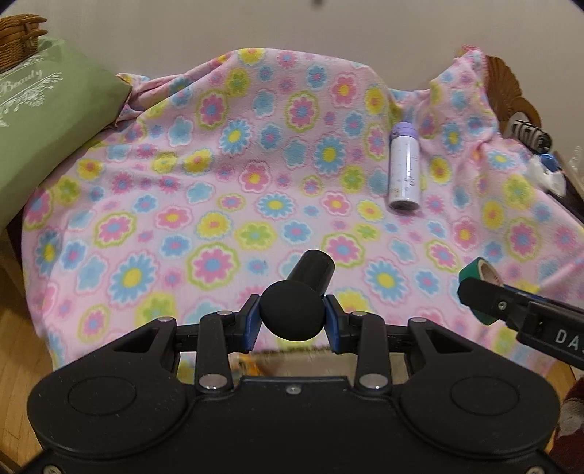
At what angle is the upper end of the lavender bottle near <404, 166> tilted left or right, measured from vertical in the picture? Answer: 0 degrees.
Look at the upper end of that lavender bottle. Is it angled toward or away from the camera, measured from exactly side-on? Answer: Away.
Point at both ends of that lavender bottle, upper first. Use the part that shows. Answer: <403, 121> and <403, 211>
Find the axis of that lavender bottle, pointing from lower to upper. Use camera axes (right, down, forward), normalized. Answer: (0.16, -0.96, 0.22)
